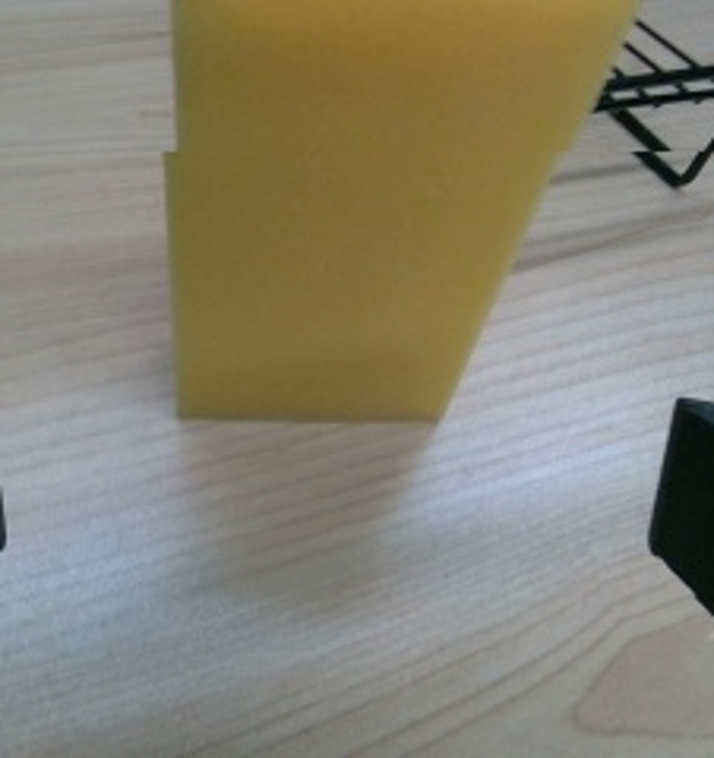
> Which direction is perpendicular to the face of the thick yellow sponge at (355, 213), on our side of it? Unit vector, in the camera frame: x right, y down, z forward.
(0.11, 0.78, -0.61)
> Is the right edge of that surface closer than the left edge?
No
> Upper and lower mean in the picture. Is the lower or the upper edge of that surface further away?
The lower edge
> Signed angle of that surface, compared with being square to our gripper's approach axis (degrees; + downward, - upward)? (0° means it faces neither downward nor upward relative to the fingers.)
34
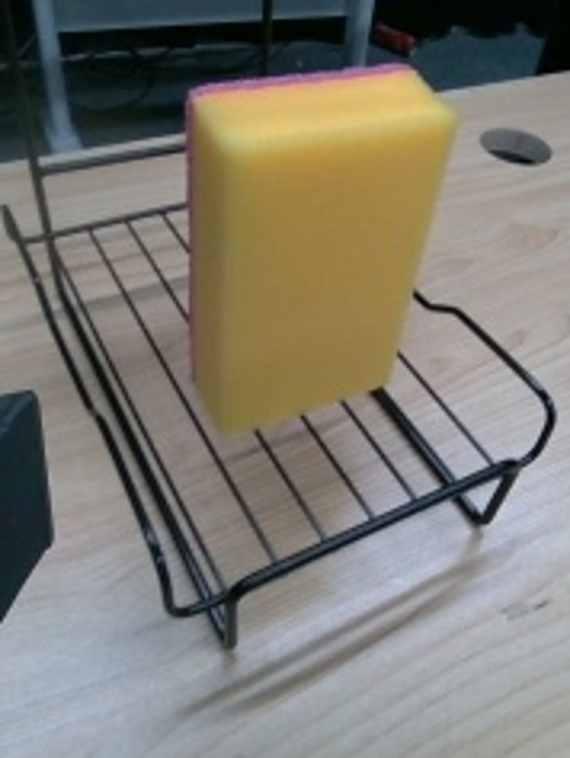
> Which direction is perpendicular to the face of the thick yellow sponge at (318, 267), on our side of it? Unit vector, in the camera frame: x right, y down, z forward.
(0.36, 0.68, -0.64)
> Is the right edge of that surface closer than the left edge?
No
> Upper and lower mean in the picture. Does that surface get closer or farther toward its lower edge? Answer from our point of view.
Farther
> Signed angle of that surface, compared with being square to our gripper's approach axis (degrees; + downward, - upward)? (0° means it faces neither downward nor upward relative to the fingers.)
30
